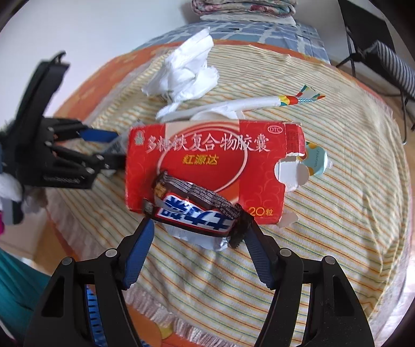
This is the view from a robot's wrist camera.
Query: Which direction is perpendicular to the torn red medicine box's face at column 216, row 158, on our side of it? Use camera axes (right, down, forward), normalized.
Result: x=-0.20, y=-0.02, z=-0.98
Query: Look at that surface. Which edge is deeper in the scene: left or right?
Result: The left edge
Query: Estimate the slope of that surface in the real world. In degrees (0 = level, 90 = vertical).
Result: 26°
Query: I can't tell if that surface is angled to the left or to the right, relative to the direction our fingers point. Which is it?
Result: To the left
